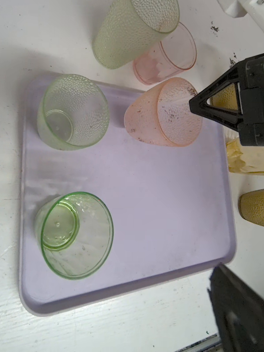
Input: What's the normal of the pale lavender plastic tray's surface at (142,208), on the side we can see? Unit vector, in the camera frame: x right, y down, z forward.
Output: [0.57, -0.07, -0.82]
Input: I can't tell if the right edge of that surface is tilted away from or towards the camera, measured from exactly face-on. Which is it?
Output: away
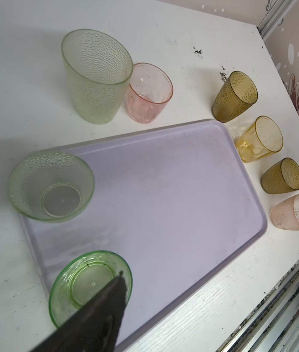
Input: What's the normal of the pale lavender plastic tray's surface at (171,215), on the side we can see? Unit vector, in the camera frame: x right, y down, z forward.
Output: [0.23, -0.31, -0.92]
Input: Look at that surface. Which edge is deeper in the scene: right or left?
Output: right
